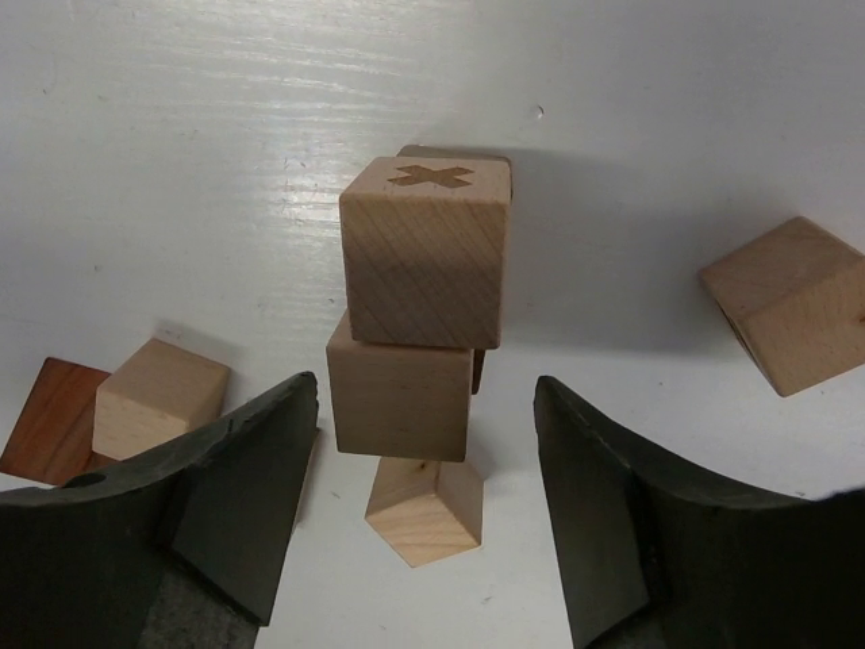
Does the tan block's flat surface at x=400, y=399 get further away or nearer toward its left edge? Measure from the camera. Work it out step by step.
Normal (right, down, forward): x=-0.11, y=0.50, z=-0.86
Result: Further away.
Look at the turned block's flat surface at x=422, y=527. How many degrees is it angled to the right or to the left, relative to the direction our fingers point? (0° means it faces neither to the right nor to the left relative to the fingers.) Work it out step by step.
Normal (right, down, forward): x=-0.12, y=0.48, z=-0.87
Fingers: x=0.02, y=-0.77, z=0.64
Result: Left by 6°.
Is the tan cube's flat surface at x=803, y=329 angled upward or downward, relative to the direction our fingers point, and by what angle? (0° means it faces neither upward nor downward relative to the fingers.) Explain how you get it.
Normal (right, down, forward): x=-0.13, y=0.48, z=-0.87
Fingers: x=0.02, y=-0.77, z=0.64
Result: Up by 22°.
